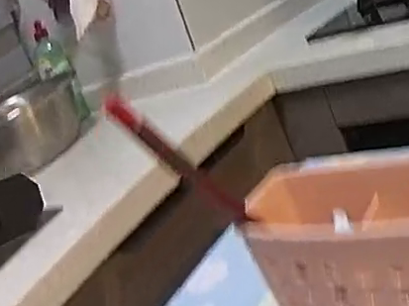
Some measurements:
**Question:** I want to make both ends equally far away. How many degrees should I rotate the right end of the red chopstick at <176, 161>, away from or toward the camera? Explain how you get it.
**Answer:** Ends: right <248, 221>; left <106, 98>
Axis, left to right (right, down, forward): [0.72, 0.61, 0.33]
Result: Turn it 18° toward the camera

